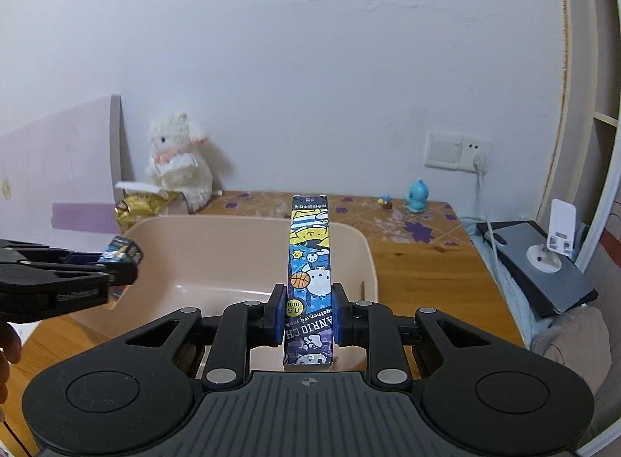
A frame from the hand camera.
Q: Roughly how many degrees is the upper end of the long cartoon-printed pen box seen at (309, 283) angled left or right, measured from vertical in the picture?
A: 0 degrees.
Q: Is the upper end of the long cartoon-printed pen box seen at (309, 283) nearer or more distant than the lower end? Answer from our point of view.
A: More distant.
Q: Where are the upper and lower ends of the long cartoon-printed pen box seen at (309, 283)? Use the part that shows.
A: (309, 195) and (308, 371)
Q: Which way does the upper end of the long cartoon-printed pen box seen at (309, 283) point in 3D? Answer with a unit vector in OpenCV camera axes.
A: (0.00, -0.79, 0.61)
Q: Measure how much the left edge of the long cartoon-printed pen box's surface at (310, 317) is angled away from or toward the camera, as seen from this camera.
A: 4 degrees away from the camera.
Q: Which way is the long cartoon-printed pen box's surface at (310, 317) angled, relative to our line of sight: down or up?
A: Up.
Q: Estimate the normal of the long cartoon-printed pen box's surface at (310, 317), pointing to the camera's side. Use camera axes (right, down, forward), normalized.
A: (-0.07, -0.59, -0.81)
